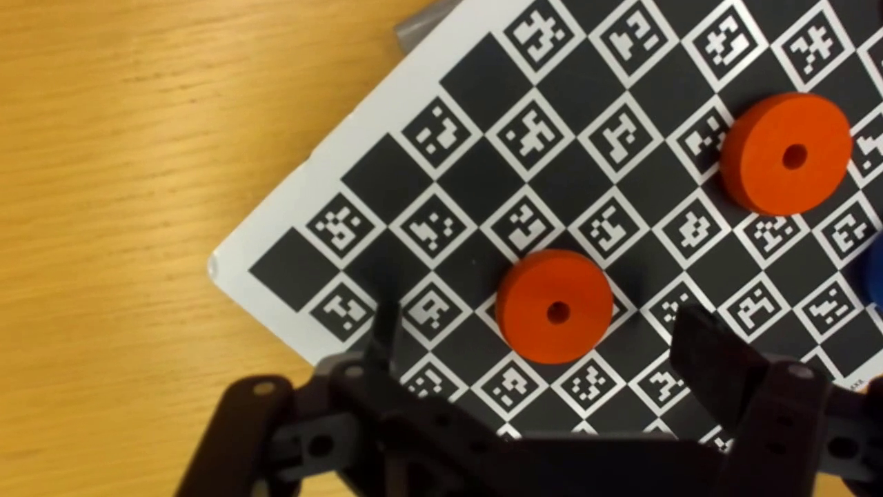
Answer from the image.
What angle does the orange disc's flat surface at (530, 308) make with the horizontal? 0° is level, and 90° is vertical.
1 degree

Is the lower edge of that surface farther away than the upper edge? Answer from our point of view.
yes

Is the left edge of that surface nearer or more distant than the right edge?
nearer

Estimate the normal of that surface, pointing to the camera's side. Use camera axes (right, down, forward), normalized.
x=0.07, y=0.27, z=-0.96

